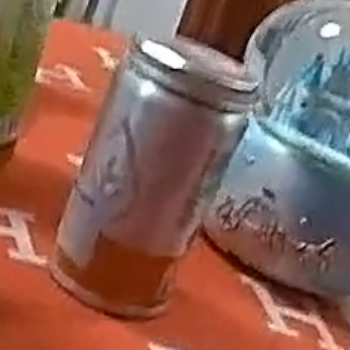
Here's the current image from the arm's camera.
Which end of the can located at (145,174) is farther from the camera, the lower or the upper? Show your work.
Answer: Ends: upper (192,40); lower (96,309)
Axis, lower to upper (right, down, forward): x=0.35, y=-0.90, z=-0.26
Result: Lower
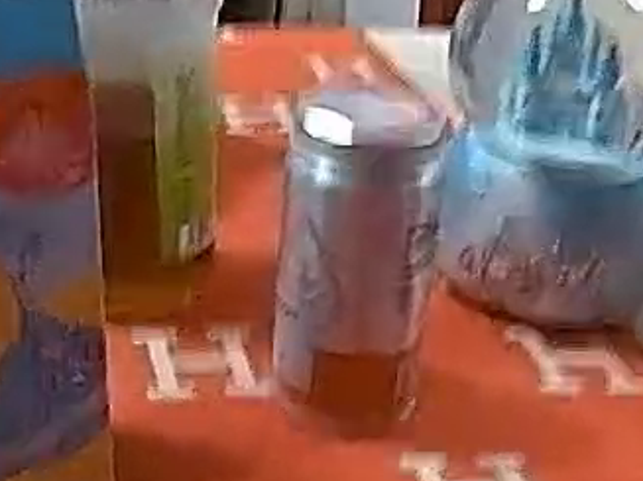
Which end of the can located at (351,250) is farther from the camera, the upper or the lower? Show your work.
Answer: Ends: upper (368,83); lower (333,417)
Axis, lower to upper (right, down, forward): x=0.09, y=-0.93, z=-0.36
Result: Lower
